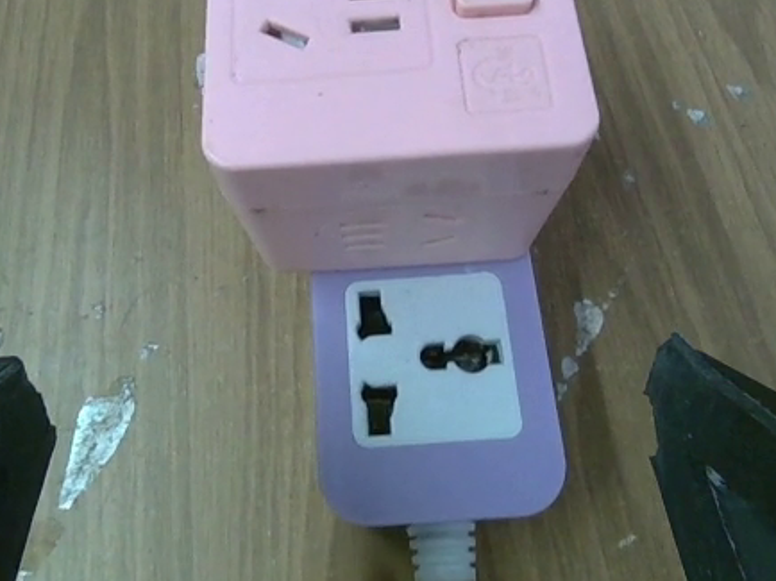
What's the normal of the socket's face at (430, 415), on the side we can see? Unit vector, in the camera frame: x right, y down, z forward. x=-0.01, y=-0.25, z=-0.97
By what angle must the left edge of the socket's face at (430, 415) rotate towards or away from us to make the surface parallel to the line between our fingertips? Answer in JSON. {"turn": "towards", "degrees": 3}
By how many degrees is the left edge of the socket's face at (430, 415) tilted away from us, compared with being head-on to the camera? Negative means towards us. -3
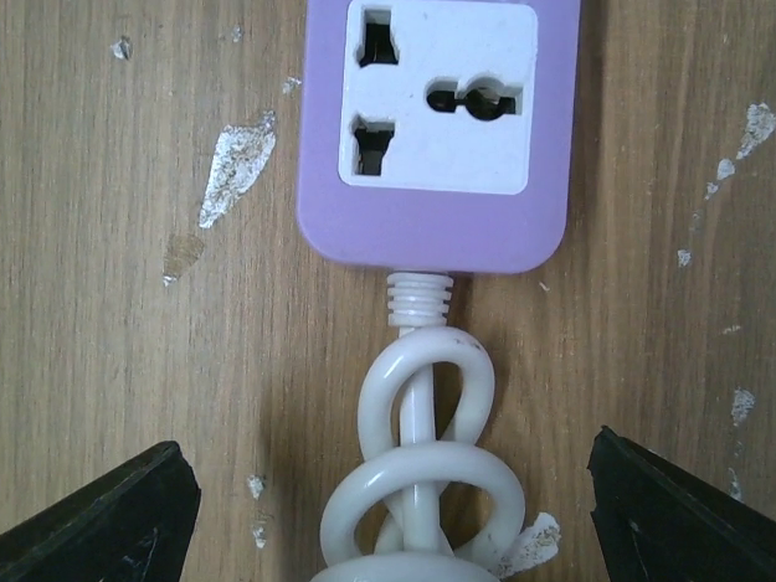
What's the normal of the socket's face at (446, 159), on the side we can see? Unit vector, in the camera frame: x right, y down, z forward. x=-0.03, y=0.01, z=-1.00
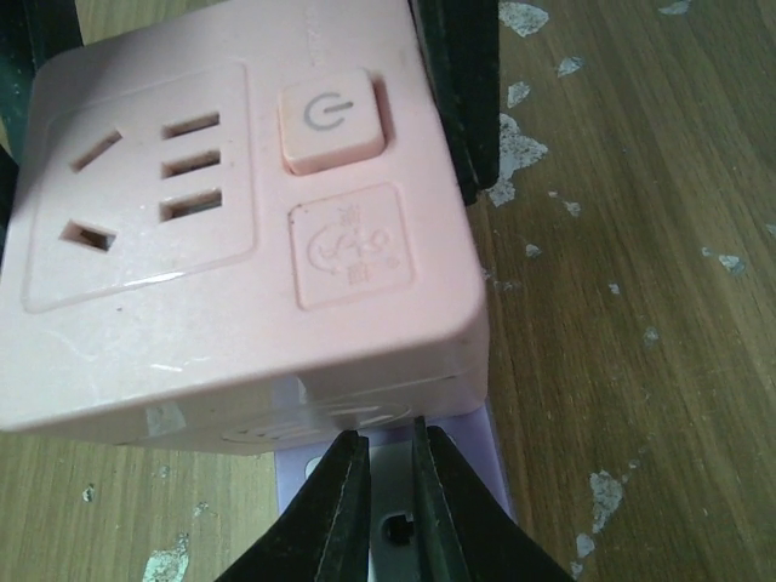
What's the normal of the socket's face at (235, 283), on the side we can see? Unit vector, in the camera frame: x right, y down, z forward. x=-0.19, y=-0.35, z=-0.92
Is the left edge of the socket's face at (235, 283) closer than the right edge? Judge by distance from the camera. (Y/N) N
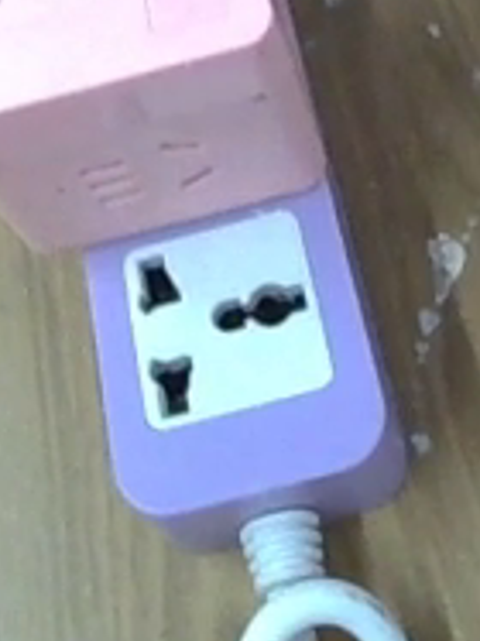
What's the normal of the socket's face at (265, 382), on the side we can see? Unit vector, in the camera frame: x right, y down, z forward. x=-0.19, y=-0.31, z=-0.93
